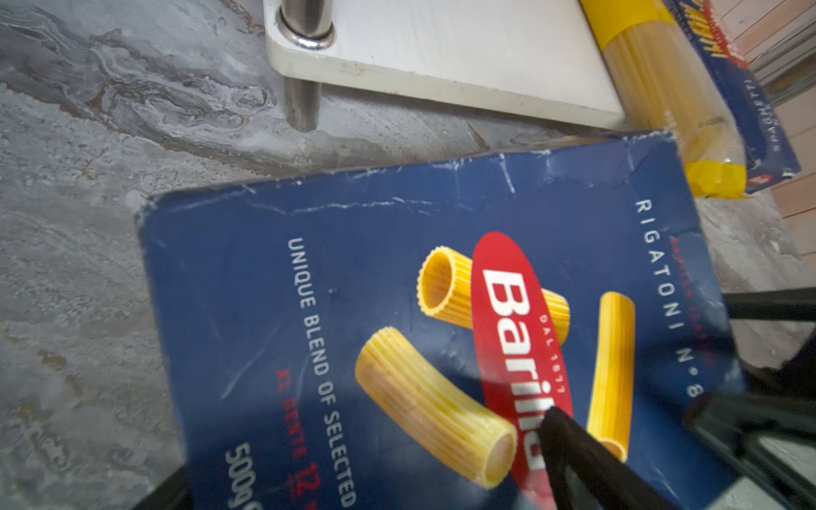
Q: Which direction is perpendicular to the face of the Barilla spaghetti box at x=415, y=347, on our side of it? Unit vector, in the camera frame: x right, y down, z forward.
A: x=0.34, y=-0.20, z=-0.92
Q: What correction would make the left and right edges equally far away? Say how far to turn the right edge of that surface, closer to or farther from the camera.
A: Turn it 22° closer to the camera.
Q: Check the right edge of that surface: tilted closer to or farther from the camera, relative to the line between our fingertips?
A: Farther.
